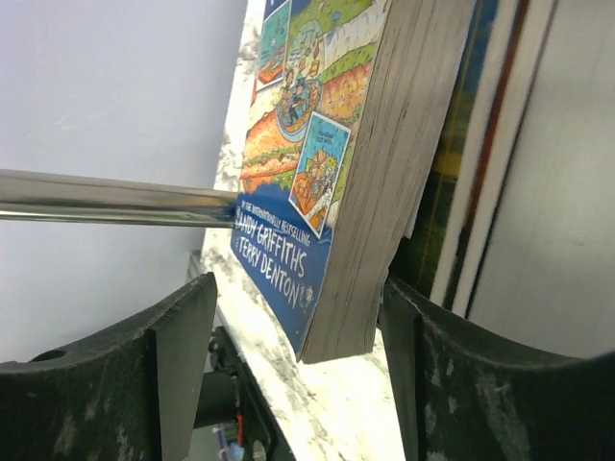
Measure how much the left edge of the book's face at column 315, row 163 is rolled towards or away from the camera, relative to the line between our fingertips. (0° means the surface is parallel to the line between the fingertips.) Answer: away by 61°
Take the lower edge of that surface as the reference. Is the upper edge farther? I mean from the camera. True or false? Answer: true
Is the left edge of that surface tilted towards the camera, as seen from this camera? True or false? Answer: false
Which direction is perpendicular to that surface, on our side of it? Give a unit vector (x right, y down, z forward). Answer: [-0.89, -0.08, -0.46]
